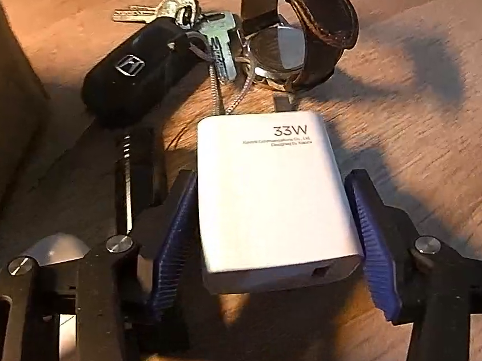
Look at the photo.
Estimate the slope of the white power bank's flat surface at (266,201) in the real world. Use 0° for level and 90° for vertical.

5°.

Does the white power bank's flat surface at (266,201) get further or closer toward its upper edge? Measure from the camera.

Further.

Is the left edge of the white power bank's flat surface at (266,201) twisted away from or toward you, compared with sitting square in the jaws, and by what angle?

4° toward.

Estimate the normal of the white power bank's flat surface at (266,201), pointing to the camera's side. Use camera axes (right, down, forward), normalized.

x=0.00, y=-0.46, z=-0.89

